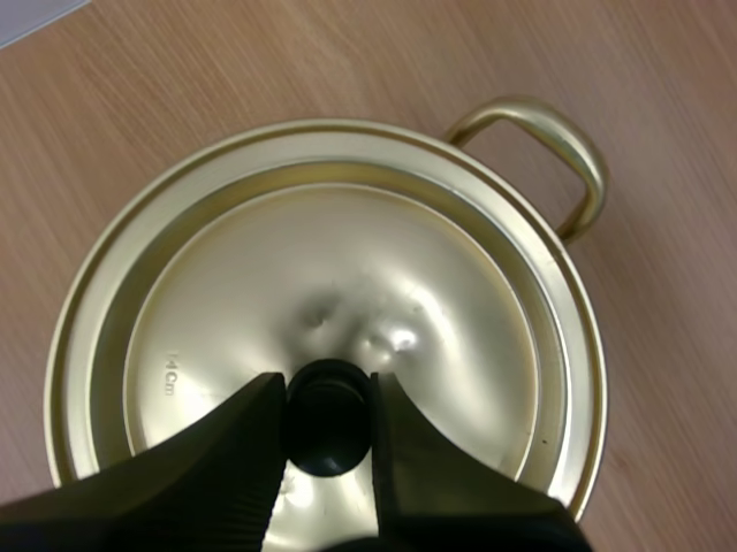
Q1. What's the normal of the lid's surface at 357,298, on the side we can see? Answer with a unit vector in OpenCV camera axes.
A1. (-0.03, 0.00, -1.00)

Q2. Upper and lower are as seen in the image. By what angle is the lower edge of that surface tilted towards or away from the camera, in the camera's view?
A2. Away from the camera by 3°.

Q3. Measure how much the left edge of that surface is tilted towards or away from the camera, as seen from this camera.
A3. Away from the camera by 3°.

